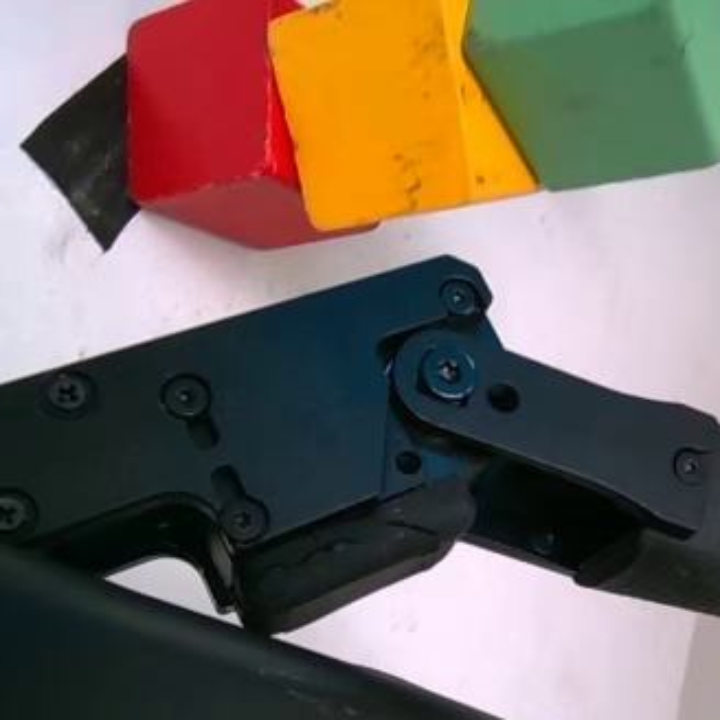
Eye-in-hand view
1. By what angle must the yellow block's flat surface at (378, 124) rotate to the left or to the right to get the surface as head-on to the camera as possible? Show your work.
Normal (right, down, forward): [-0.54, 0.24, -0.81]
Result: Turn it right by 31 deg.
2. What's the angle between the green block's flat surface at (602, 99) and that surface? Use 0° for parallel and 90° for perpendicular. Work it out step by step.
Normal (right, down, forward): [-0.16, 0.88, -0.44]
Other normal: [-0.54, 0.24, -0.81]
Result: 49 deg.
